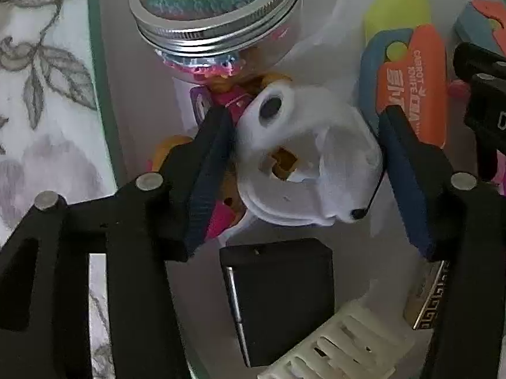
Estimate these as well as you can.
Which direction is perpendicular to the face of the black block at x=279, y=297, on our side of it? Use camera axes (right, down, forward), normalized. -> [0.11, 0.13, -0.99]
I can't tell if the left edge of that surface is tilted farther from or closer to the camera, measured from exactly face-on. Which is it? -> closer to the camera
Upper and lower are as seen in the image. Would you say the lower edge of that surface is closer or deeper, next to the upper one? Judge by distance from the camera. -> deeper
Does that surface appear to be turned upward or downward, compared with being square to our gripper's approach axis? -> upward
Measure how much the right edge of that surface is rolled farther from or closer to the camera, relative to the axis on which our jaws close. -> 13° farther from the camera
